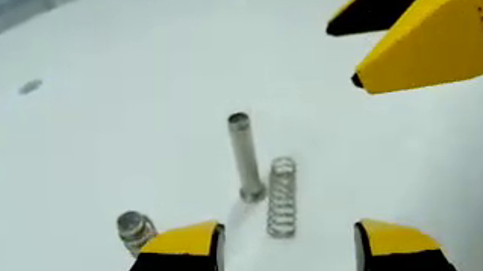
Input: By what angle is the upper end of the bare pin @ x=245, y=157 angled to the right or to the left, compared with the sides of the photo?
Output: 11° to the left
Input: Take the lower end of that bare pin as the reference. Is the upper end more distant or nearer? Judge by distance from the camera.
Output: Nearer
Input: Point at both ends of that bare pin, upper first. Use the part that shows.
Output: x=237, y=112 and x=254, y=201
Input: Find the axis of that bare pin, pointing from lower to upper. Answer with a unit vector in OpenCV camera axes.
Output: (-0.14, -0.76, -0.64)
